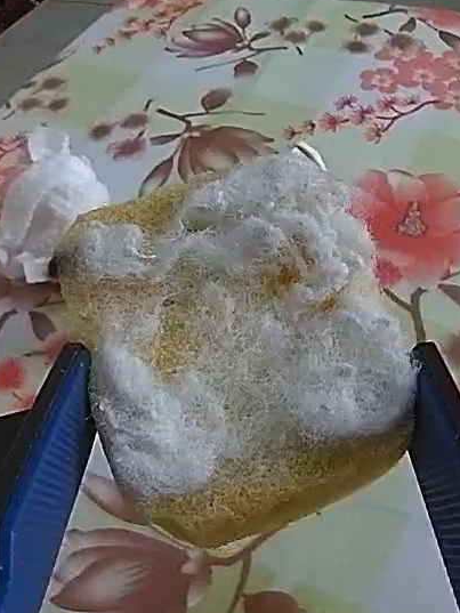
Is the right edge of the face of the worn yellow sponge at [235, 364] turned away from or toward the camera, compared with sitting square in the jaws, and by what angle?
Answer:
toward by 8°
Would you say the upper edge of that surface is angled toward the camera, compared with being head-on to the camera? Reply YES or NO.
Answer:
NO
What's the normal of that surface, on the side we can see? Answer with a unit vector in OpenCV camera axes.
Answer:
x=-0.16, y=-0.38, z=-0.91
